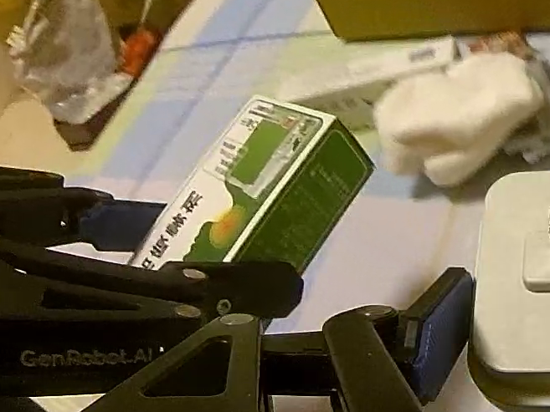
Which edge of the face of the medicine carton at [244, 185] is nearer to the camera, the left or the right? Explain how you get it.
Normal (right, down, forward): x=-0.56, y=-0.56, z=-0.61
Result: The right edge
